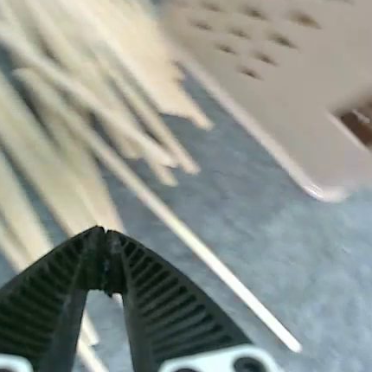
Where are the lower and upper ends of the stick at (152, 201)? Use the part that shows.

(300, 350) and (19, 67)

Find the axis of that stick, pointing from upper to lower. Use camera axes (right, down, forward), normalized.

(0.69, 0.71, 0.14)

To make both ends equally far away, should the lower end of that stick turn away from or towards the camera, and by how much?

turn it towards the camera by 8 deg

